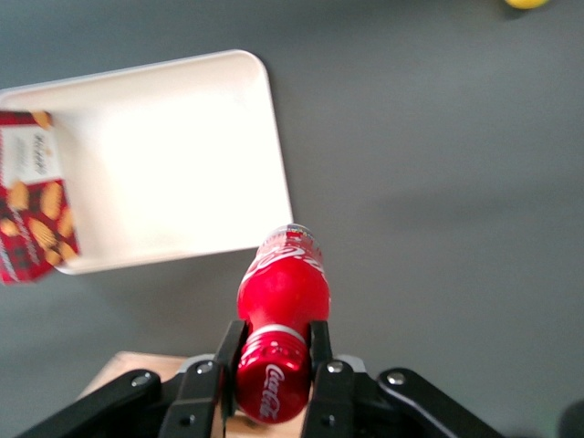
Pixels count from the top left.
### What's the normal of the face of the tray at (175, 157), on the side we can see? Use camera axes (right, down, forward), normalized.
x=-0.02, y=0.25, z=-0.97

